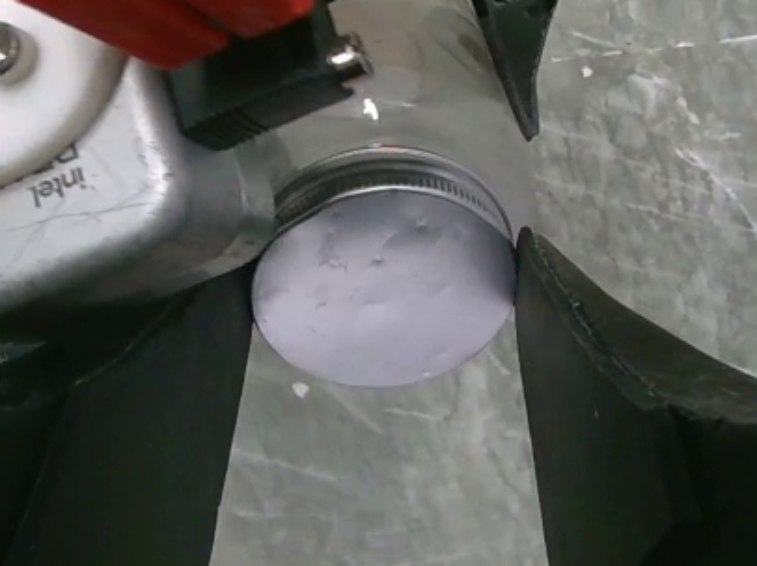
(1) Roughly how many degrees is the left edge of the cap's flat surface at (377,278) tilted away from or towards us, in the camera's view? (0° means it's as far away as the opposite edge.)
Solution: 4° towards
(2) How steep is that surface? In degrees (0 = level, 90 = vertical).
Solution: 25°
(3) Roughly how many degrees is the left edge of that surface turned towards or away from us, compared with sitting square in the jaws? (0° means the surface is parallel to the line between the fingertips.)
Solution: 6° towards
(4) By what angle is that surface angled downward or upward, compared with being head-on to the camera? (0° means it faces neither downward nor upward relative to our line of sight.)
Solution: 37° down
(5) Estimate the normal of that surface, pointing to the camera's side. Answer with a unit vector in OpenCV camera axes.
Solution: [0.06, 0.61, -0.79]
